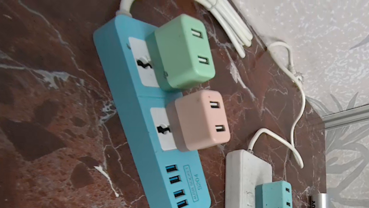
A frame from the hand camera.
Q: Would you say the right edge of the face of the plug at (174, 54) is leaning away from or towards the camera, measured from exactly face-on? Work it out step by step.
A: Normal (right, down, forward): x=-0.71, y=0.05, z=-0.70
Result: towards the camera
